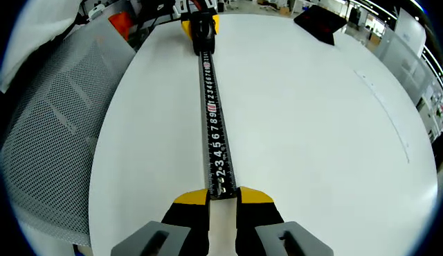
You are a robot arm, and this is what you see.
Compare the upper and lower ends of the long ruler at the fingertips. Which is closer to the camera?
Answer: lower
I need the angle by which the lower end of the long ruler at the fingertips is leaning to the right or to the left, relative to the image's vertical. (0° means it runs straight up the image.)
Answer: right by 7°
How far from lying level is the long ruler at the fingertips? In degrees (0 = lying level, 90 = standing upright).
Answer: 3°
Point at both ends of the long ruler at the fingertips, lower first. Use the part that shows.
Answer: (223,199) and (205,51)
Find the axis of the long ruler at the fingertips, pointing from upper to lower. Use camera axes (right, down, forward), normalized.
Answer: x=0.13, y=0.80, z=-0.58
